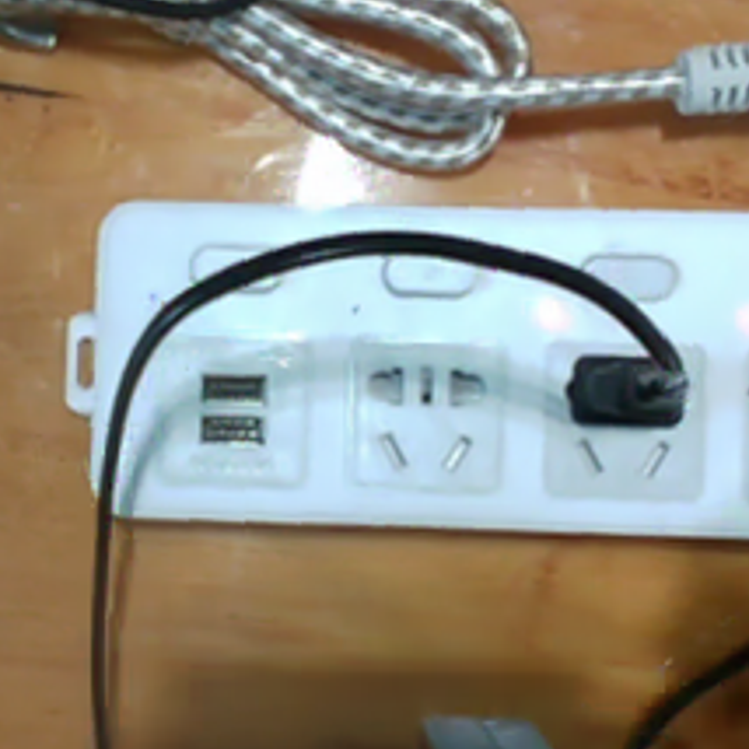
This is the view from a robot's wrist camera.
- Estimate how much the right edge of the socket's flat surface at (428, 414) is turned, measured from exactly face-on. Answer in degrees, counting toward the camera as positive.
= -5
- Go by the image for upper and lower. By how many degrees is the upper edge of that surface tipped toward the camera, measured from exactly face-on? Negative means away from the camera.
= 3
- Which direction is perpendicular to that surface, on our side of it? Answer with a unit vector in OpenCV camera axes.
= [0.05, 0.02, -1.00]
